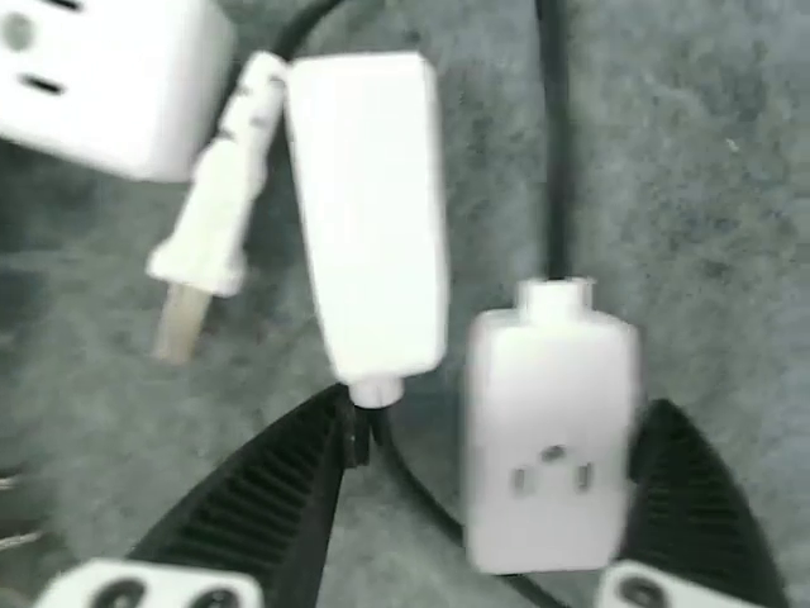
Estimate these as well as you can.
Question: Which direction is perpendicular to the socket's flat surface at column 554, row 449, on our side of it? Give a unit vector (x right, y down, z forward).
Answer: (0.05, 0.20, -0.98)

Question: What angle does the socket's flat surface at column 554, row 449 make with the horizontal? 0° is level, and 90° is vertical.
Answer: 1°

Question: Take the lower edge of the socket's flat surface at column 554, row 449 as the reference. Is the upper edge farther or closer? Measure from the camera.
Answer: Closer

